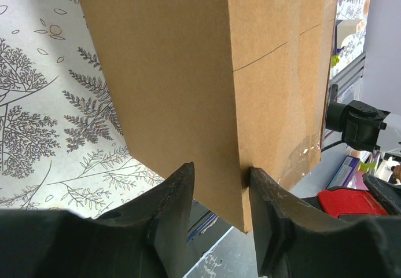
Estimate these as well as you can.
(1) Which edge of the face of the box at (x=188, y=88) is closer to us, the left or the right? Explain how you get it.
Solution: Normal (right, down, forward): x=-0.75, y=0.40, z=-0.53
Result: The right edge
